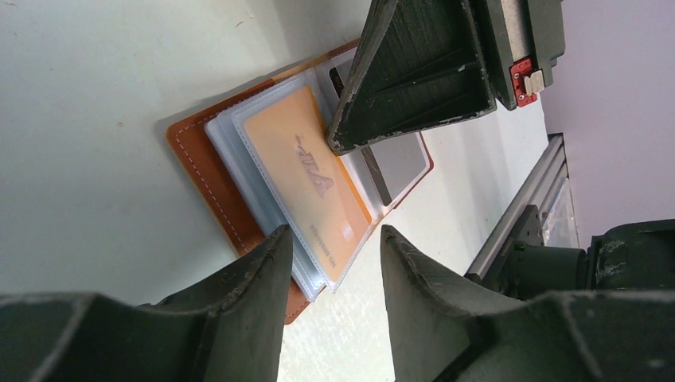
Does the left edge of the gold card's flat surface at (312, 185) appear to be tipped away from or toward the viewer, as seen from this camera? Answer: toward the viewer
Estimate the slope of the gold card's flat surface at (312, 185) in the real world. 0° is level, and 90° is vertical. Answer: 3 deg
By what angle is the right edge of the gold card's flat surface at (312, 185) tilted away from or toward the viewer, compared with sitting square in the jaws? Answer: 46 deg away from the viewer
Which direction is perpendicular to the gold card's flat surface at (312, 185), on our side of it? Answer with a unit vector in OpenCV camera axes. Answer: x=0.72, y=-0.08, z=-0.69
